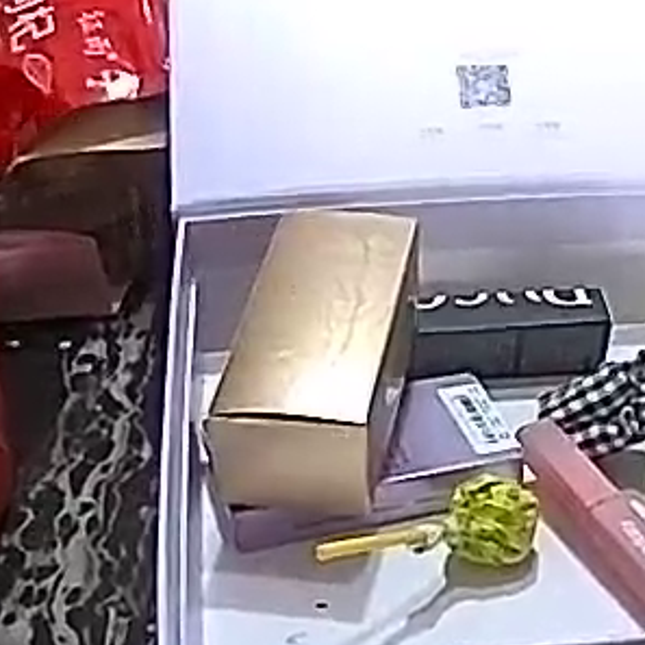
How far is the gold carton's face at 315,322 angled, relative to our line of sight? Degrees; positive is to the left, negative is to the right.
3

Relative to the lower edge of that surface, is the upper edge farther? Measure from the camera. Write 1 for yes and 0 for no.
1

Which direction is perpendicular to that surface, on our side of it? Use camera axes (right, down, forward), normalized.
(-0.02, -0.78, -0.63)

